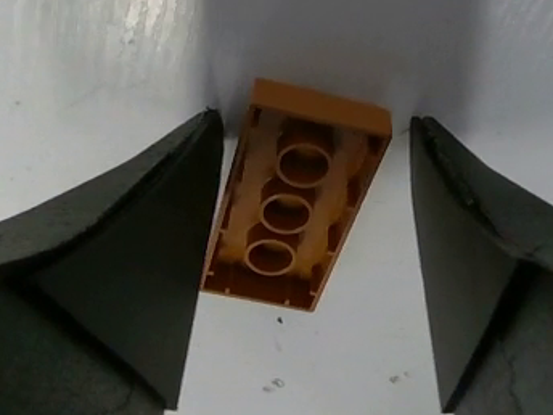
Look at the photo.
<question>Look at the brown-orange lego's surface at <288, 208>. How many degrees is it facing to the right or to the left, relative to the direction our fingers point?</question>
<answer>Right by 2°.</answer>
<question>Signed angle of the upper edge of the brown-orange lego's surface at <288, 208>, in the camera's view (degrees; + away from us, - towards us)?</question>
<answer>-43</answer>
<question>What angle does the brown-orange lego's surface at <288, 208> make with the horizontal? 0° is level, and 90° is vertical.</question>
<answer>3°.</answer>
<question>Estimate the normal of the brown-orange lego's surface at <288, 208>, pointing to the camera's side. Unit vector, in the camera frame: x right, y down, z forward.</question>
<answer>(-0.06, 0.69, -0.73)</answer>
